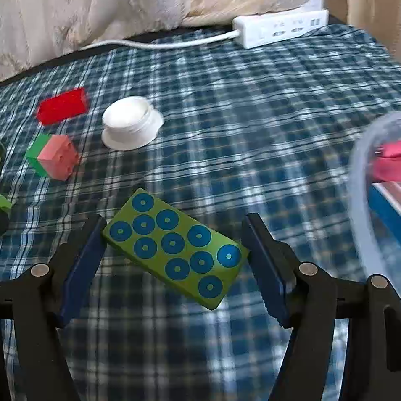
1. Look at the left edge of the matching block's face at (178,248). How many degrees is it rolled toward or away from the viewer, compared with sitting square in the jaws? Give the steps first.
Normal (right, down, forward): (0.06, -0.46, -0.88)
Line between the fingertips: (1.00, -0.01, 0.10)
Result: 1° away from the viewer.
